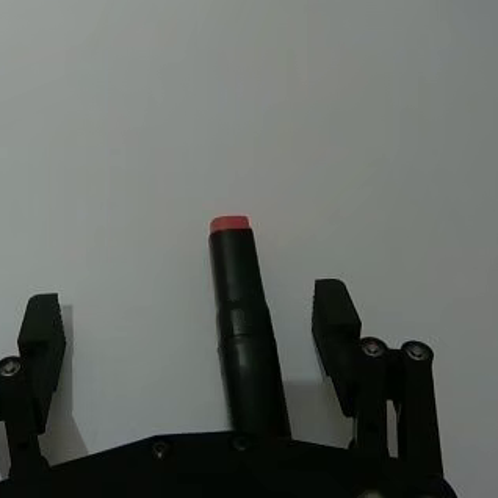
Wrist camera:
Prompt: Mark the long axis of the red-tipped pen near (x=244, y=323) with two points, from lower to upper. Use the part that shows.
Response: (x=261, y=441) and (x=228, y=216)

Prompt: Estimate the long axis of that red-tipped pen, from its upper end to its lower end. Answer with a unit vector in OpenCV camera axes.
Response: (0.14, 0.89, -0.43)

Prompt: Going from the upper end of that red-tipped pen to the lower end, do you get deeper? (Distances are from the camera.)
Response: Nope

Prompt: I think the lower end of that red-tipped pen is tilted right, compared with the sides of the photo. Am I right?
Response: Yep

